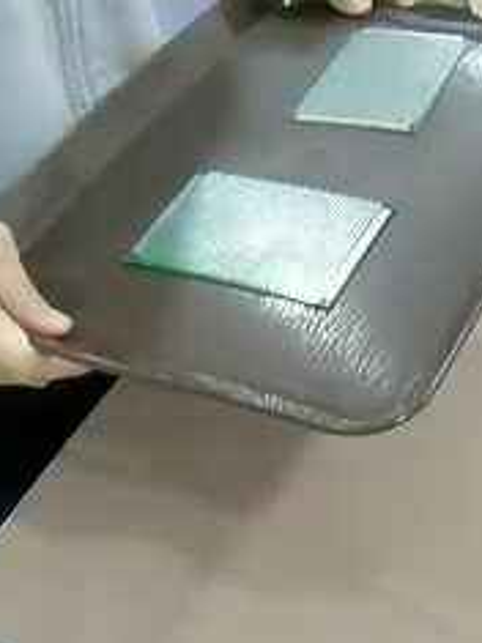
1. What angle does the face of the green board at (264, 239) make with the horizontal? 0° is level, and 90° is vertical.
10 degrees
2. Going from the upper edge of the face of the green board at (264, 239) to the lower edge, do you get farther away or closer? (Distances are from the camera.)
Closer
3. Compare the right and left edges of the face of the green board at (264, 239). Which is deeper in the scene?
Left
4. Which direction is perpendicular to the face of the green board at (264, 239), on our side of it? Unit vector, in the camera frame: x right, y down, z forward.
x=-0.24, y=-0.69, z=-0.68
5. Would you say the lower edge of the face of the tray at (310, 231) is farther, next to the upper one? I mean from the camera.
No
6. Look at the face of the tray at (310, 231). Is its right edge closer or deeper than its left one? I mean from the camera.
Closer
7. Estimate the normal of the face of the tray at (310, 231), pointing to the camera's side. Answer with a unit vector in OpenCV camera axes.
x=-0.24, y=-0.69, z=-0.68
